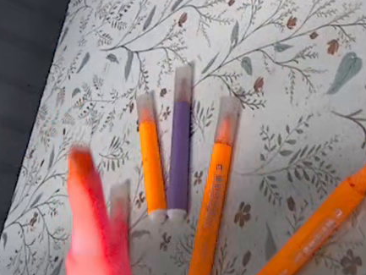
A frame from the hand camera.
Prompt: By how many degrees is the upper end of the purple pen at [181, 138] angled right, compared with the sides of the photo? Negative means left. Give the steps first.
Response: Ends: upper [184, 64]; lower [178, 217]
Result: 2

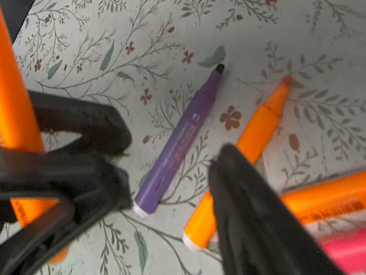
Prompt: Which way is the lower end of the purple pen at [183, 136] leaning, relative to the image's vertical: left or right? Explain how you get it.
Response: Ends: lower [139, 216]; upper [223, 65]
Result: left

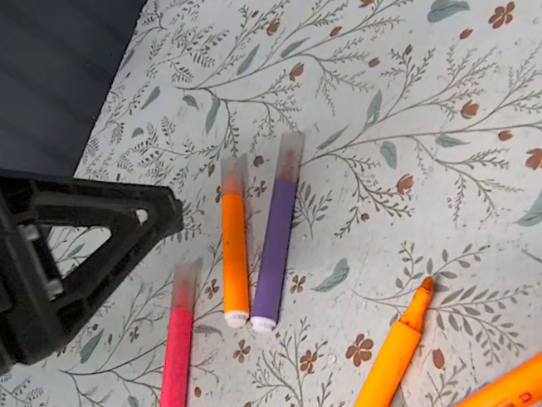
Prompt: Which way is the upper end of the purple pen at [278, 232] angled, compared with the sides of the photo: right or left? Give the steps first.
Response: Ends: upper [293, 131]; lower [263, 332]
Result: right

